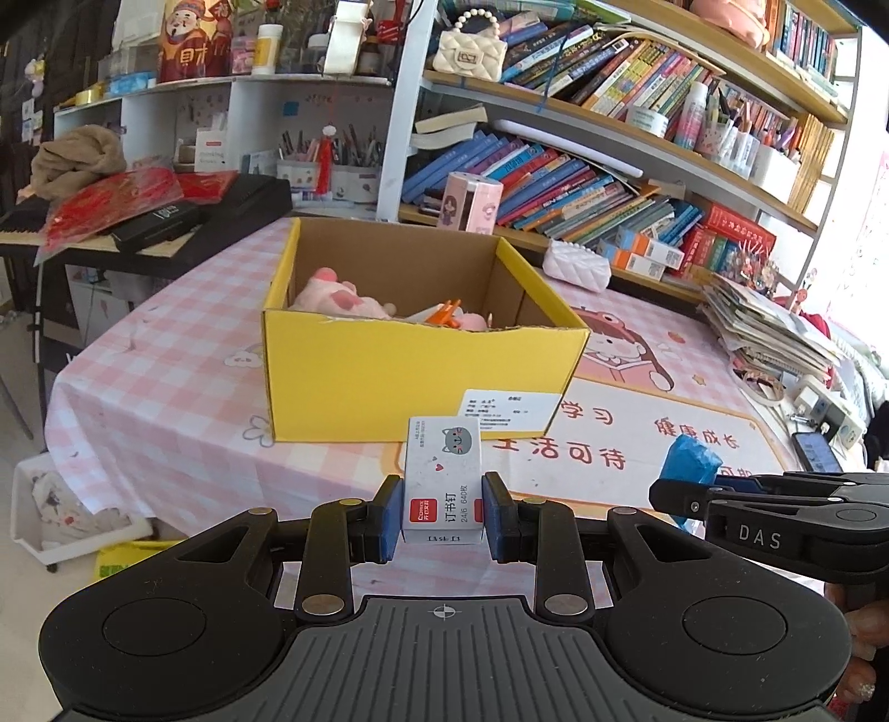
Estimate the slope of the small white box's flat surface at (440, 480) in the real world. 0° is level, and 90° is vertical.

14 degrees

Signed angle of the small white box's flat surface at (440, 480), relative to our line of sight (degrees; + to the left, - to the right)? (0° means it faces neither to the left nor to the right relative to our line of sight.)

1

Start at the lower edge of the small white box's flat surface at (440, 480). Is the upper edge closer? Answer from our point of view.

no

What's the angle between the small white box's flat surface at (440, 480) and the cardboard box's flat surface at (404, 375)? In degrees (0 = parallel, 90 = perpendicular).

85 degrees

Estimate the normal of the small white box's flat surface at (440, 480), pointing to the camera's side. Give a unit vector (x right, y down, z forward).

(0.00, -0.74, -0.67)

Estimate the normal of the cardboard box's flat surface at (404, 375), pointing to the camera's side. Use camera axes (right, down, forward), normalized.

(0.22, 0.59, -0.78)

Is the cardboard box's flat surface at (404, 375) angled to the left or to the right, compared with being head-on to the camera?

right

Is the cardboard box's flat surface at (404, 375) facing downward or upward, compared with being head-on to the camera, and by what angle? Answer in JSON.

{"direction": "down", "degrees": 38}

